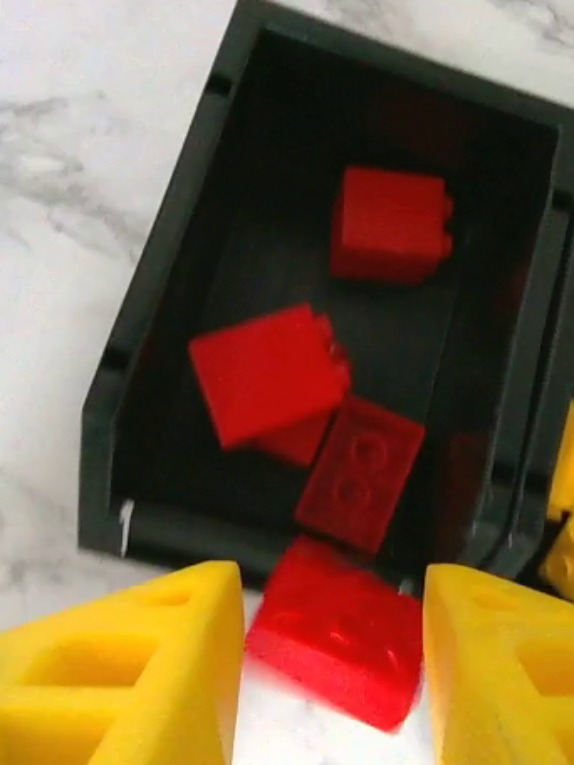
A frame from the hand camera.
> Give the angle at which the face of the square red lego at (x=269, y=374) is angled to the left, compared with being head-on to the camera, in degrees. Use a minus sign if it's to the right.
-2
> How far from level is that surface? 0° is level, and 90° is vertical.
2 degrees.
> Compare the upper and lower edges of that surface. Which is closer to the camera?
Lower.
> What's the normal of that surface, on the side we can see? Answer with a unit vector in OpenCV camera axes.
[0.06, -0.23, -0.97]
